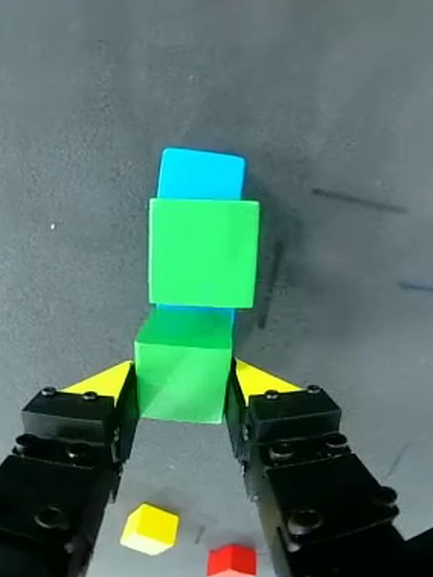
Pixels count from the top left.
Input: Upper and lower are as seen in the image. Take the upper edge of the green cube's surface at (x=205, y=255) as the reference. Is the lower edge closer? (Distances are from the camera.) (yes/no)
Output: No.
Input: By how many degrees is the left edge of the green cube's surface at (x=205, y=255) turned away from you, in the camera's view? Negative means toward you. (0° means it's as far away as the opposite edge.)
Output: 4
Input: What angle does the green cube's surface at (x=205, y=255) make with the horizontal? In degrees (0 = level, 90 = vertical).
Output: 2°.
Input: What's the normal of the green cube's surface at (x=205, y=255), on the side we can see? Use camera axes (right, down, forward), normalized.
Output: x=-0.04, y=0.26, z=-0.97
